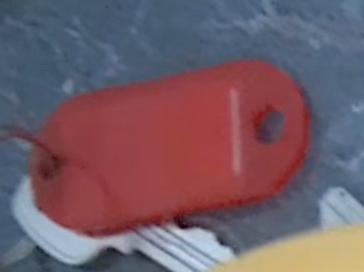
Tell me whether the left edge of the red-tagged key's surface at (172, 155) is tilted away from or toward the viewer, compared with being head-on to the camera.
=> Away from the viewer
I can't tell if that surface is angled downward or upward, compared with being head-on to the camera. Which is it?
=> Upward
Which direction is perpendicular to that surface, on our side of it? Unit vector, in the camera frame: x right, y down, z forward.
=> (-0.56, -0.35, -0.75)
